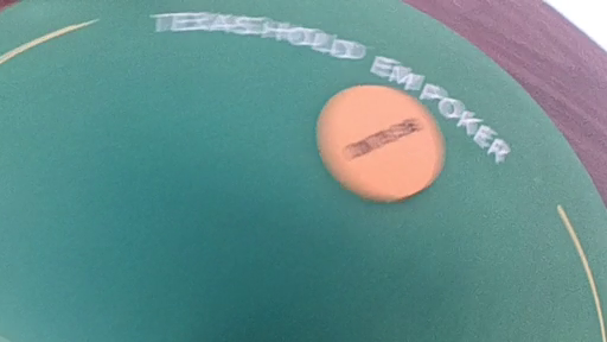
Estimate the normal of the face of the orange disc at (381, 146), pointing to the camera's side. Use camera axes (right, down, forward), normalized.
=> x=0.19, y=-0.35, z=-0.92
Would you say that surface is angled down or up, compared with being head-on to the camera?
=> Up
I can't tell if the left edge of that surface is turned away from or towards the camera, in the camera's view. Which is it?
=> Towards the camera
